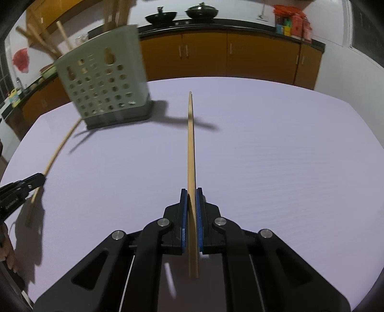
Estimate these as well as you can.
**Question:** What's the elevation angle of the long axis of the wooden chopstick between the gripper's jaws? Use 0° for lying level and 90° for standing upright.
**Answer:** 1°

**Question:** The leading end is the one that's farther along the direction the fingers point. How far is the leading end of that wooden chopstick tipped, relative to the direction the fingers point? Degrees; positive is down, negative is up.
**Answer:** -34

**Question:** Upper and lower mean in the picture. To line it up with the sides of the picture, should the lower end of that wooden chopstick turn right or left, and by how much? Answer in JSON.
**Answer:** {"turn": "left", "degrees": 1}

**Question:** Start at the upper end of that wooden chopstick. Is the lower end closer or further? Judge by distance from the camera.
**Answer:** closer

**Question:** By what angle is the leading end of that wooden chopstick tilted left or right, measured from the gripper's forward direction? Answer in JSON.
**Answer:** {"direction": "left", "degrees": 1}

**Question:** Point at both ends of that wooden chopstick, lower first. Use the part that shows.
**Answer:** [194, 278] and [189, 91]

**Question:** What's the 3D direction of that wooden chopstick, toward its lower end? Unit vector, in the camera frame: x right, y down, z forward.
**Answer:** x=0.02, y=0.75, z=-0.66

